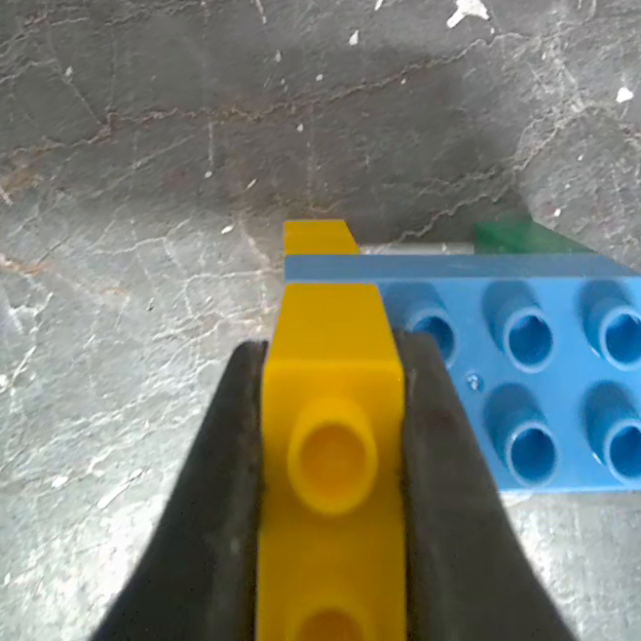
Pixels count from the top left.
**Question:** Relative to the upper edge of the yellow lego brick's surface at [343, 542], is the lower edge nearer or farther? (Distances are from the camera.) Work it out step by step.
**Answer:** Normal (right, down, forward): x=0.07, y=0.18, z=-0.98
Result: Farther.

